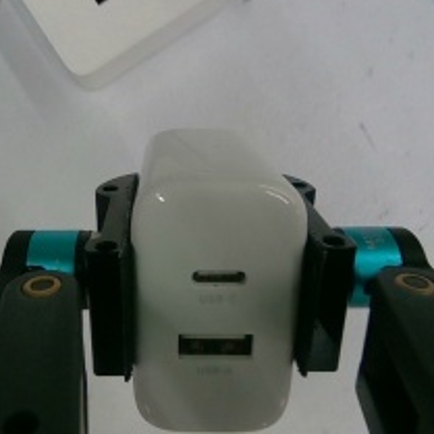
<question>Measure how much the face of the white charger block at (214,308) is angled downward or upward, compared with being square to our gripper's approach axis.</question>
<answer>Upward by 3°</answer>
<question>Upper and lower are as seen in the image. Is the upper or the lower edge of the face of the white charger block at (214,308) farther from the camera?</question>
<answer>The lower edge</answer>
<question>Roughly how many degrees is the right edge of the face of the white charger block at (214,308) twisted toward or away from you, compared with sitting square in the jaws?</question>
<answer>Toward me by 1°</answer>
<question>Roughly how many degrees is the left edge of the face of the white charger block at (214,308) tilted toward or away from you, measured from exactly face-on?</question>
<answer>Toward me by 7°</answer>
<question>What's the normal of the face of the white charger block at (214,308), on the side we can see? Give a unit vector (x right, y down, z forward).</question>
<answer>(0.11, 0.33, -0.94)</answer>
